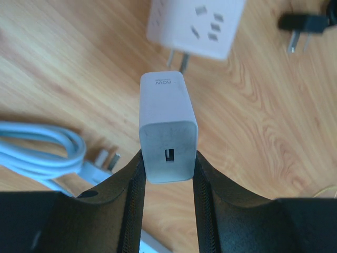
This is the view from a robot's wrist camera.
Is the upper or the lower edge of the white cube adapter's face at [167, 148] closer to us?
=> Upper.
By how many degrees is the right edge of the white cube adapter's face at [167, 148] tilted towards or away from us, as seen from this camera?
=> Away by 2 deg.
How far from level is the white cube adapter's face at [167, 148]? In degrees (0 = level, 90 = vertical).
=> 16 deg.
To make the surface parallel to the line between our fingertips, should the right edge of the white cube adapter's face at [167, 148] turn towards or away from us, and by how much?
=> Turn it towards us by 4 deg.
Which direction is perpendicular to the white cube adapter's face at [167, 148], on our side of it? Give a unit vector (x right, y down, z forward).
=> [0.04, 0.41, -0.91]
